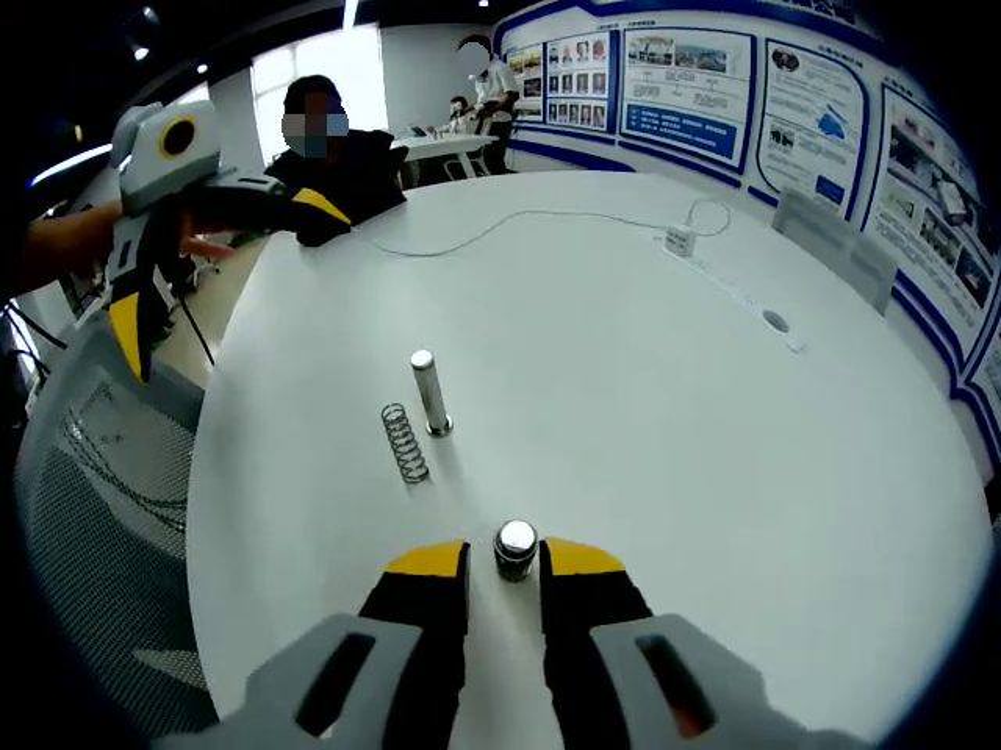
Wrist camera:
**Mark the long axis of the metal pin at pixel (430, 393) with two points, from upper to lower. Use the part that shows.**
(420, 350) and (442, 436)

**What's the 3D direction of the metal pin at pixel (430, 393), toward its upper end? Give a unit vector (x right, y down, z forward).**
x=-0.01, y=-0.69, z=-0.72

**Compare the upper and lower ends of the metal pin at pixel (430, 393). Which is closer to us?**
upper

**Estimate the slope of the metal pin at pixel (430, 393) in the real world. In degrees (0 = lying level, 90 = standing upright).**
89°

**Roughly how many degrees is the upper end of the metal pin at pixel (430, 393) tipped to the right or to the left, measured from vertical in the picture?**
left by 14°

